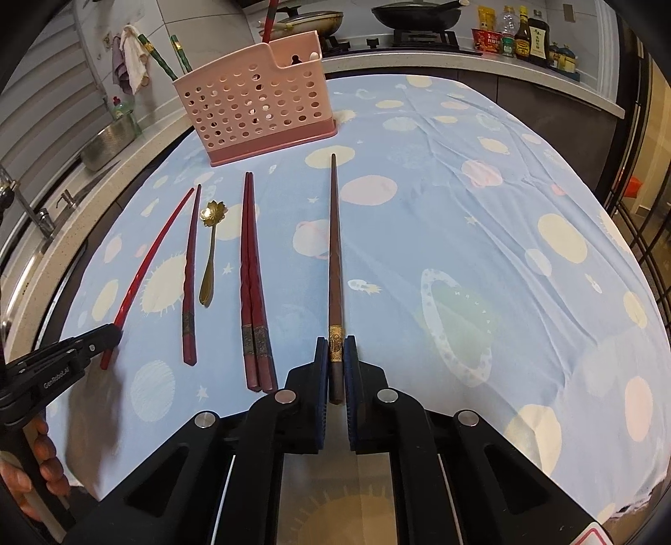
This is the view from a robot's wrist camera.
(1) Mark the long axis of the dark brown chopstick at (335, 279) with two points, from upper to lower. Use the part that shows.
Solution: (333, 154) and (337, 404)
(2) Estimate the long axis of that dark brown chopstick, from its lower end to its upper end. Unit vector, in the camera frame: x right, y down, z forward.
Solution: (-0.01, -0.77, 0.64)
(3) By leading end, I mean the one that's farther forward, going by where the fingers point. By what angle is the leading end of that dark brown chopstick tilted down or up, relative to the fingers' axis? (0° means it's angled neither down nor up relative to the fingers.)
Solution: up by 37 deg
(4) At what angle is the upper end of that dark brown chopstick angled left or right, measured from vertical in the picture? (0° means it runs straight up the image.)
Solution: left by 1 deg
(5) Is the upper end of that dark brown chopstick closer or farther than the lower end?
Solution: farther
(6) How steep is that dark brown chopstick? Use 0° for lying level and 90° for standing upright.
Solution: 3 deg
